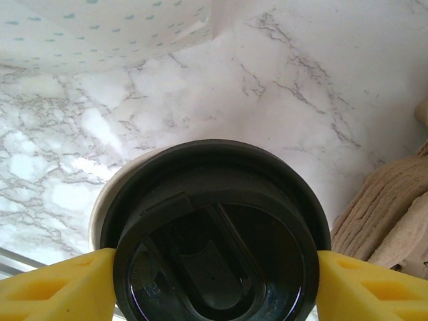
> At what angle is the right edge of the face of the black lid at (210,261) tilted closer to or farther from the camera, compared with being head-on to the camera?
4° farther from the camera
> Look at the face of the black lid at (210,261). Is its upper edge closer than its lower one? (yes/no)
Yes
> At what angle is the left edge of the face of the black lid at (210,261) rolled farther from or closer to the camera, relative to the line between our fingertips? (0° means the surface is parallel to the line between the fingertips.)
4° closer to the camera
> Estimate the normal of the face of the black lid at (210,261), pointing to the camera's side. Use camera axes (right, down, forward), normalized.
(0.07, 0.19, -0.98)
